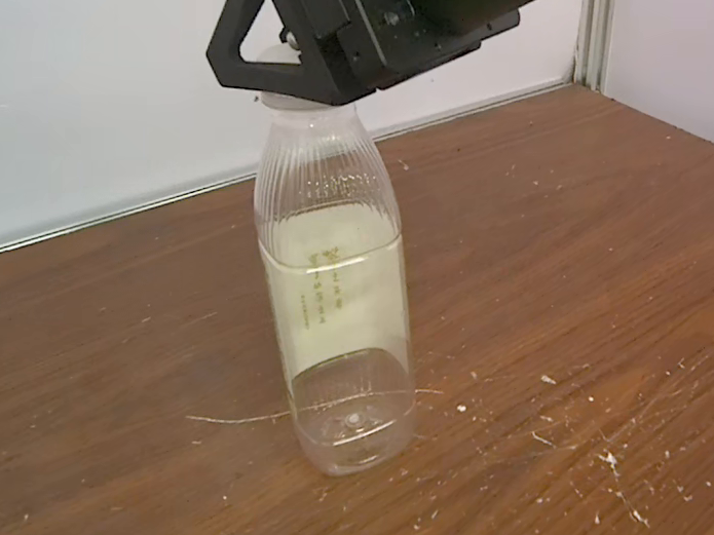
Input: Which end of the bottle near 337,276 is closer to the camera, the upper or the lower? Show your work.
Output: Ends: upper 311,87; lower 364,469
Axis, lower to upper (right, down, forward): (-0.12, -0.87, -0.47)
Result: Upper.
